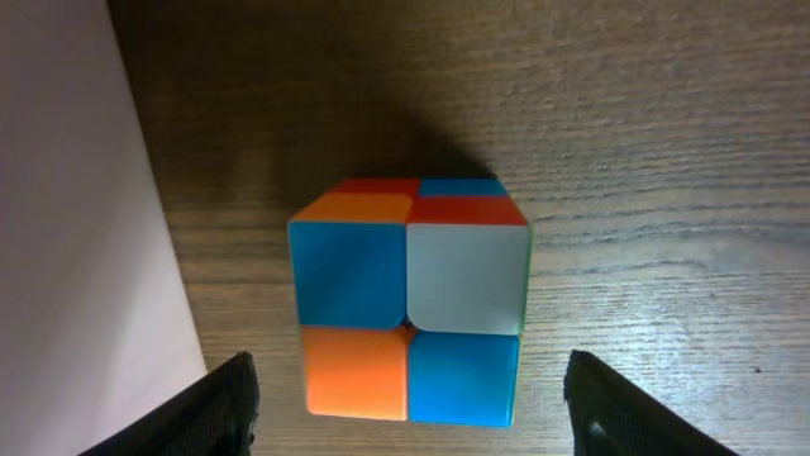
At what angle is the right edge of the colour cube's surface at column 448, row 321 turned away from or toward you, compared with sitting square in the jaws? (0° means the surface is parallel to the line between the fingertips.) toward by 4 degrees
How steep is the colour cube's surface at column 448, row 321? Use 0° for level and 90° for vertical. 4 degrees
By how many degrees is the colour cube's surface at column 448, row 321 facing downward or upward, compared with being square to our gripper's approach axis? up by 4 degrees
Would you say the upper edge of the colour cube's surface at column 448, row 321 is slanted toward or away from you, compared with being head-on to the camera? toward
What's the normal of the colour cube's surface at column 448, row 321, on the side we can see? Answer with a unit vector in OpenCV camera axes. x=-0.07, y=0.35, z=-0.93
